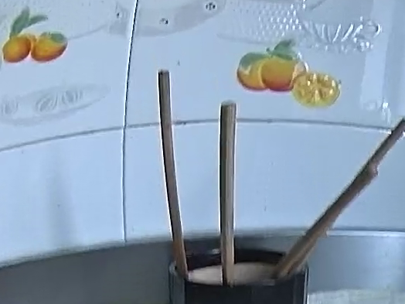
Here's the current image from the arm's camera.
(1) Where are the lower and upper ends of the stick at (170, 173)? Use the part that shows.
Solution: (183, 278) and (163, 69)
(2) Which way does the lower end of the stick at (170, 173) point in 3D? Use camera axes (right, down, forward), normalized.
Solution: [0.11, 0.99, 0.05]
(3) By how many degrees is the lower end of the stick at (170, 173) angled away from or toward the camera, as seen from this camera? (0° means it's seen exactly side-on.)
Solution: Away from the camera by 5 deg.
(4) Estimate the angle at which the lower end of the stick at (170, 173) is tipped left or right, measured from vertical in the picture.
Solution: Right by 6 deg.
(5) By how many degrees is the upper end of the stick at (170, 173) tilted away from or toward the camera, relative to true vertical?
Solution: Toward the camera by 1 deg.
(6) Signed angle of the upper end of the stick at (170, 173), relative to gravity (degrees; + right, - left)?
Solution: -6
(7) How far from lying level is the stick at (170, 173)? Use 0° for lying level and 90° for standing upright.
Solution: 84 deg.
